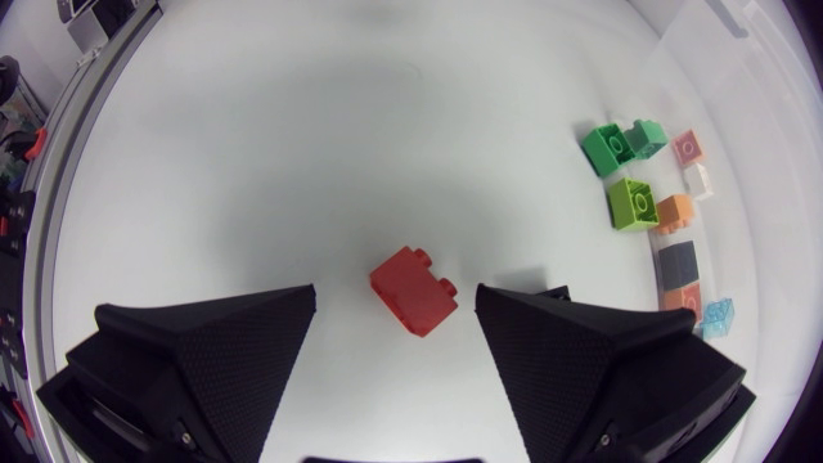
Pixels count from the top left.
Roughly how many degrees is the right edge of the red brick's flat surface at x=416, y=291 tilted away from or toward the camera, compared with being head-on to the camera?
7 degrees away.
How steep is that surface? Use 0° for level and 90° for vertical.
2 degrees.
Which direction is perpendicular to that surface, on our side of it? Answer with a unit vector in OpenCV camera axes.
x=0.10, y=-0.30, z=-0.95
